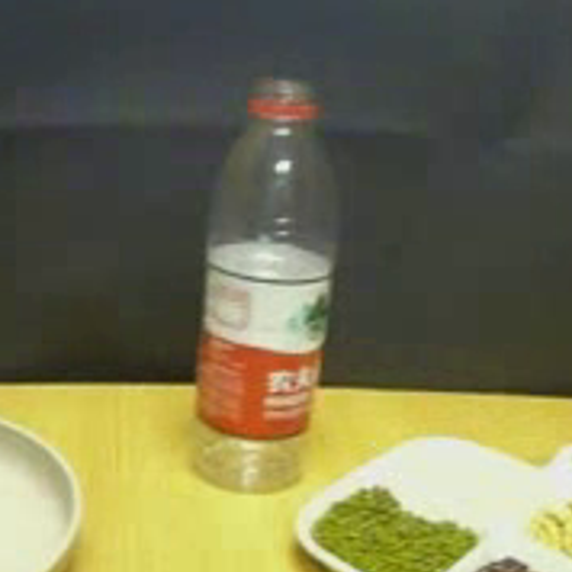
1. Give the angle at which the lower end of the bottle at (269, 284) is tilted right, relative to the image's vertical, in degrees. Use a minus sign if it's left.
-6
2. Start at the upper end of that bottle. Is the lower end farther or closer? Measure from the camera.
farther
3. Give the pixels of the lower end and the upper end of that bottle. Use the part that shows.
(242, 490) and (288, 79)
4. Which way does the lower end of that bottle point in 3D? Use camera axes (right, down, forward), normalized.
(-0.12, 0.98, 0.15)
